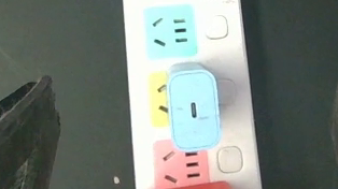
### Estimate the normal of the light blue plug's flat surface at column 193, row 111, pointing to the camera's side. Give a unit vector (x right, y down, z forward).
x=0.09, y=0.15, z=-0.99

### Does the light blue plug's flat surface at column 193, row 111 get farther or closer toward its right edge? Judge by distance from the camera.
farther

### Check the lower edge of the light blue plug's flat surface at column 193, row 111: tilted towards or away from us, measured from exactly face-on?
away from us

